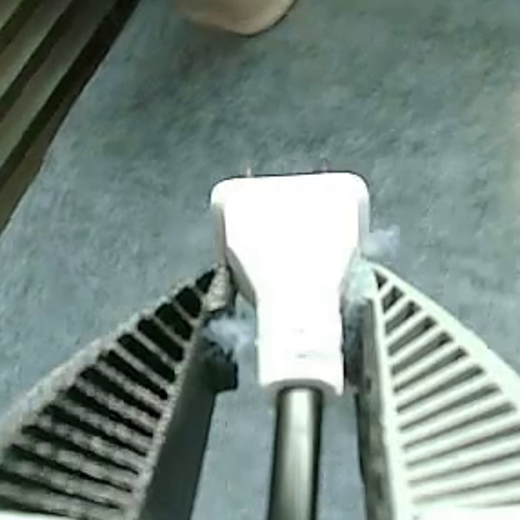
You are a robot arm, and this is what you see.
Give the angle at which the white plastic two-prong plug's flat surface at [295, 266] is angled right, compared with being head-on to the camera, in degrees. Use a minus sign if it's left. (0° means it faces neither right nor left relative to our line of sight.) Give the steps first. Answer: Normal (right, down, forward): x=-0.11, y=-0.53, z=-0.84
Result: -5
